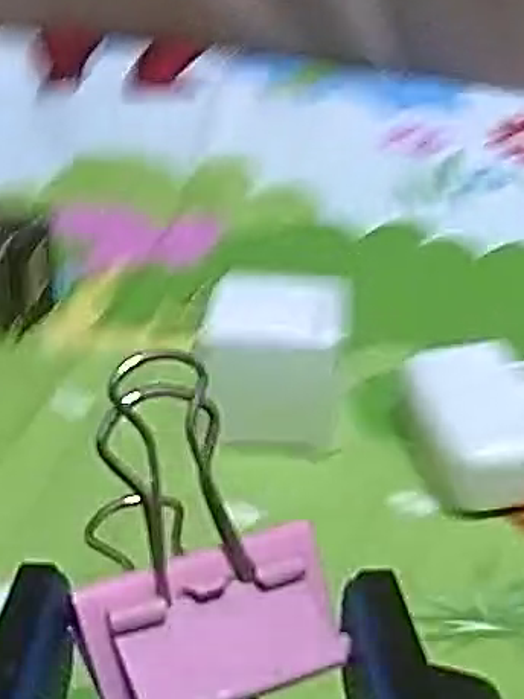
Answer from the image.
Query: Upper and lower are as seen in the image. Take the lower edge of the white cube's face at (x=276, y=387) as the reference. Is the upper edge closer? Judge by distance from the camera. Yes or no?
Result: yes
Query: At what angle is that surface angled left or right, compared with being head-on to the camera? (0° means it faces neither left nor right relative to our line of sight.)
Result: 2 degrees left
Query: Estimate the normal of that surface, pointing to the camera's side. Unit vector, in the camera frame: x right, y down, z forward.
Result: x=-0.05, y=0.44, z=-0.90
